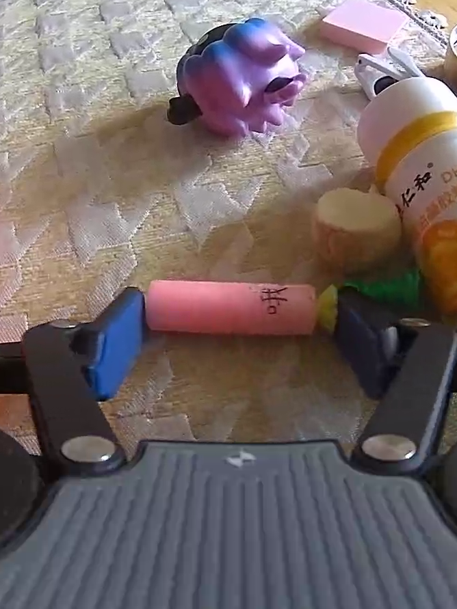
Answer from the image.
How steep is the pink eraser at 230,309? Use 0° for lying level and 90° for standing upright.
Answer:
1°
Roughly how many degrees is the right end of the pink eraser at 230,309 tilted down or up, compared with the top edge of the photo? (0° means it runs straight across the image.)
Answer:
1° down
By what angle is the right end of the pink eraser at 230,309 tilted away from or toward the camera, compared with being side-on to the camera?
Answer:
3° toward the camera
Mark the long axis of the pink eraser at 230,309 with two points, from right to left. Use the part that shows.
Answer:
316,309 and 145,306
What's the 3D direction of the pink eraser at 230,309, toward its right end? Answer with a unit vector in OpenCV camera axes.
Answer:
[1.00, 0.02, -0.05]
